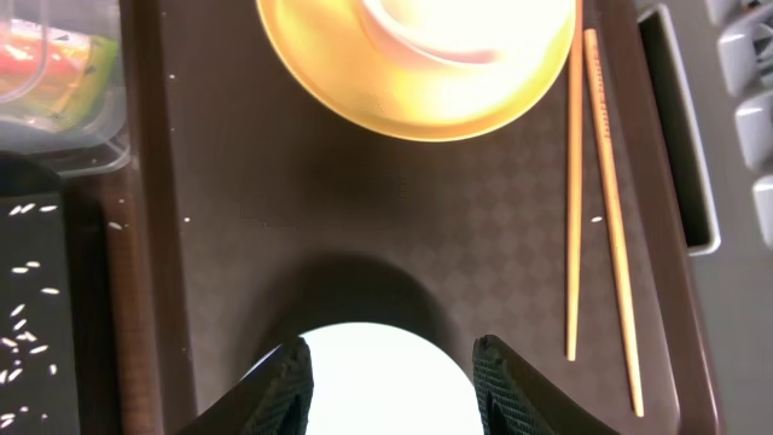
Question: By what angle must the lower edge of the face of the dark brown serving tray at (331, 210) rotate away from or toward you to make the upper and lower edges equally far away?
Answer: turn it 8 deg away from me

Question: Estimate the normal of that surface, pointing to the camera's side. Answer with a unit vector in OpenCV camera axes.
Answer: [0.14, -0.12, -0.98]

